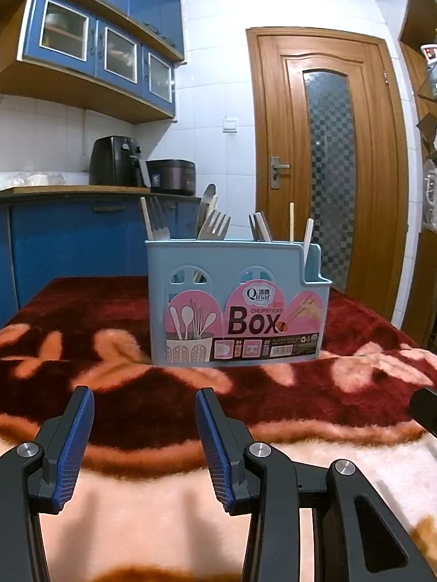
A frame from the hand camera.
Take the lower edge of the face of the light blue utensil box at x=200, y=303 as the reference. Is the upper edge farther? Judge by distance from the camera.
No.
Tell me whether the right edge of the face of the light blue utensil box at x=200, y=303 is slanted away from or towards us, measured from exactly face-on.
Away.
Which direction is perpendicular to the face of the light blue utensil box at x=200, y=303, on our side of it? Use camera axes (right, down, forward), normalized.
(0.20, 0.20, -0.96)
